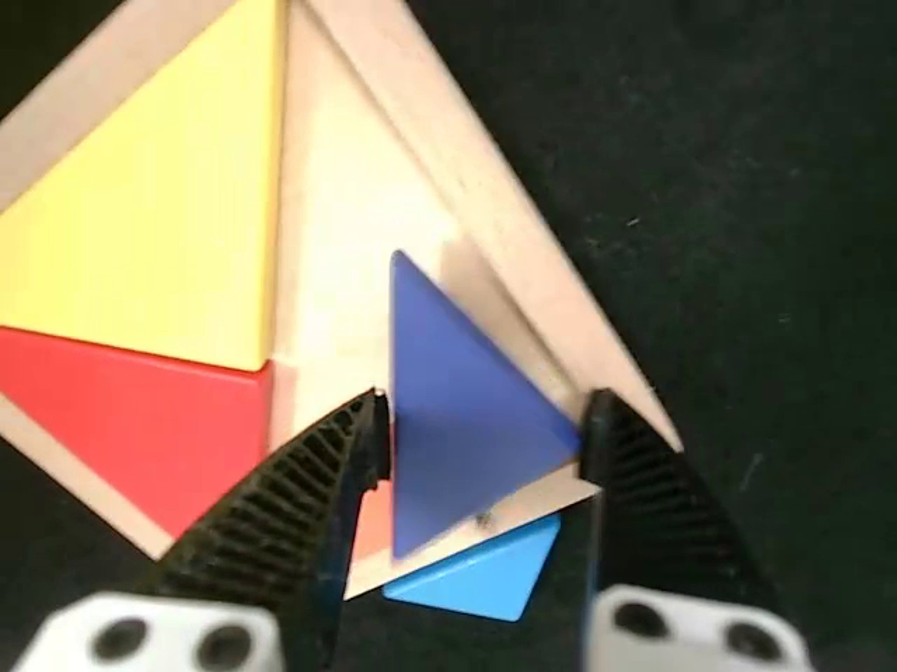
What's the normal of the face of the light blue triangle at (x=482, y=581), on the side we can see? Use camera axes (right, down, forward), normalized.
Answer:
x=-0.06, y=0.48, z=-0.88
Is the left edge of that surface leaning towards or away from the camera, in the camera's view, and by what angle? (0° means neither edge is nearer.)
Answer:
2° away from the camera
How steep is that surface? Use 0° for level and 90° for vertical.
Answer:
2°
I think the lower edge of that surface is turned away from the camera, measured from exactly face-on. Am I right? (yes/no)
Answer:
Yes
